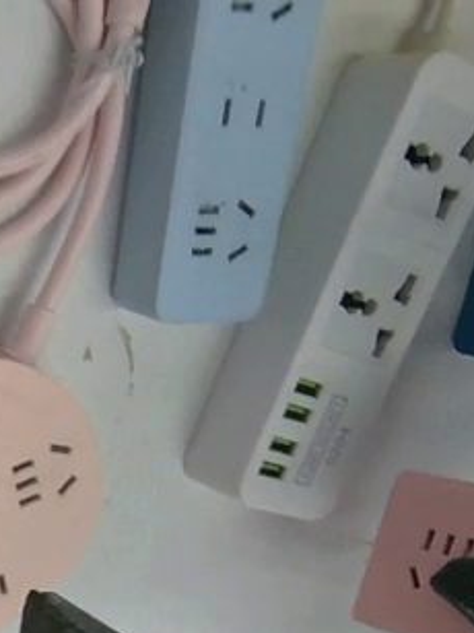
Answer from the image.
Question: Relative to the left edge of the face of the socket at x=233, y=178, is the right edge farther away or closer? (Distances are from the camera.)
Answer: Farther away

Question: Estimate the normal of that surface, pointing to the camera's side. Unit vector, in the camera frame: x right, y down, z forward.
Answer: [0.64, 0.20, -0.74]

